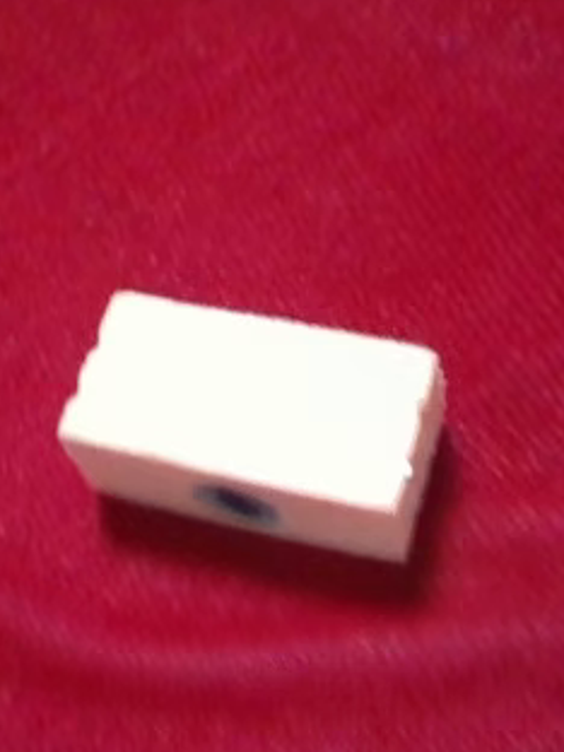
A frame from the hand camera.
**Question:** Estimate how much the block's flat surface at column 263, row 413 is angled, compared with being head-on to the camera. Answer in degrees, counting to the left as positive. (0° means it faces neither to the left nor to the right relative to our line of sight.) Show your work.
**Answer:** Normal (right, down, forward): (-0.17, -0.36, -0.92)
Result: 11

